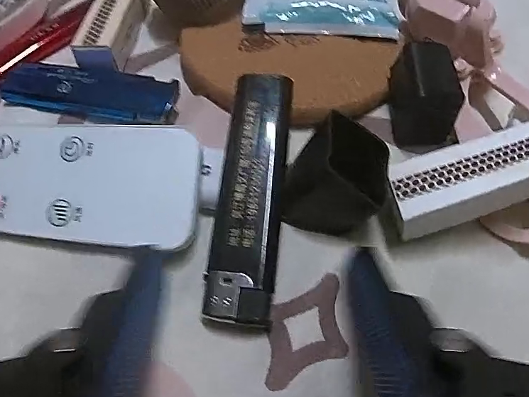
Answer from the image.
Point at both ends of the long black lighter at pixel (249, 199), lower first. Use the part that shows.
(231, 324) and (268, 74)
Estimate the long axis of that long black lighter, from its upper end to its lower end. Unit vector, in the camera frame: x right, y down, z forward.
x=-0.12, y=0.92, z=-0.37
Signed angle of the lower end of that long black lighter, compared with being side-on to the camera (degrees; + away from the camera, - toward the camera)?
-24
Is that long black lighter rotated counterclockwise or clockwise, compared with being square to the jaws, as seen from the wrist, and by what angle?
clockwise by 10°
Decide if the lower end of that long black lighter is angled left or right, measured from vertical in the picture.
left
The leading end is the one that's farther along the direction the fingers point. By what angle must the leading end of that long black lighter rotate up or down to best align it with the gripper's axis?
turn it down by 46°
